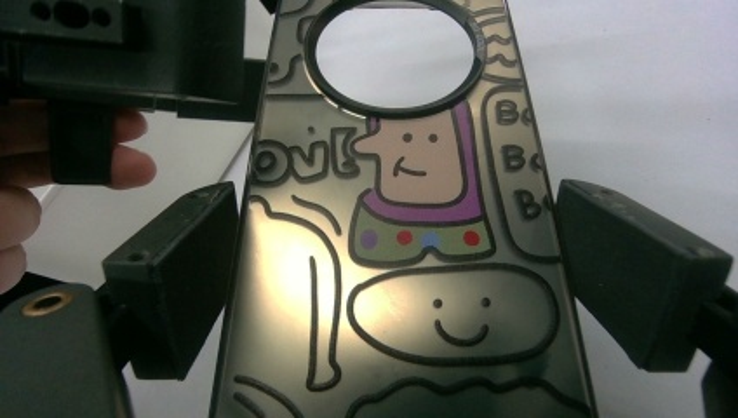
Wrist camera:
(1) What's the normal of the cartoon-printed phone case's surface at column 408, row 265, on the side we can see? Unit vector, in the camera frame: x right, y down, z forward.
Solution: (-0.03, -0.41, -0.91)
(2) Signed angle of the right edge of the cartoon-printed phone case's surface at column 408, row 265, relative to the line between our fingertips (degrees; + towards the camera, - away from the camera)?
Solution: 2
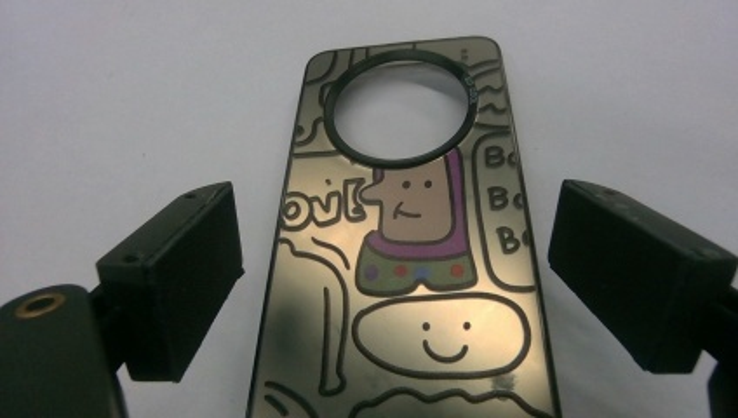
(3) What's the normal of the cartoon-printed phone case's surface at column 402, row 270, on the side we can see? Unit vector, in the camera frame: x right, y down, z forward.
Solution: (-0.13, -0.46, -0.88)
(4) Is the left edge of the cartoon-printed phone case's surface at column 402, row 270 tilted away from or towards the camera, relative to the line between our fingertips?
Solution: Away
